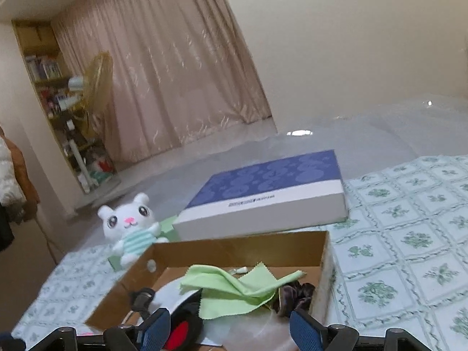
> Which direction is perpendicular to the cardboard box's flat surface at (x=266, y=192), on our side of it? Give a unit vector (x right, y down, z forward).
[-0.34, -0.90, -0.29]
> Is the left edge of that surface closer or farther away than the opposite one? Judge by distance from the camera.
Farther away.
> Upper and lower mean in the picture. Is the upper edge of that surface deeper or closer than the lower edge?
Deeper.
